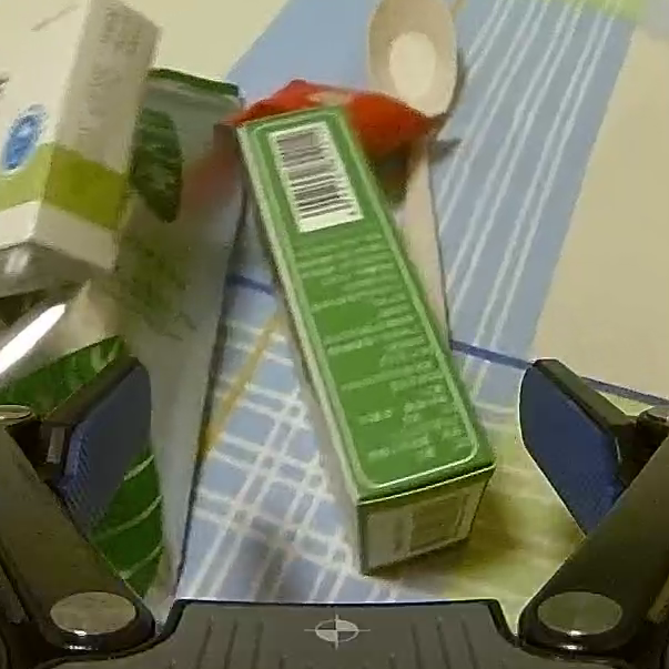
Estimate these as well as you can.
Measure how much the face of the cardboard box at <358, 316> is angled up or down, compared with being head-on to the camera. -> 33° up
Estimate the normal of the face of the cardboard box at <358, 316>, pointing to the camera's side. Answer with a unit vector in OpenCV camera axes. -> (-0.08, -0.52, -0.85)
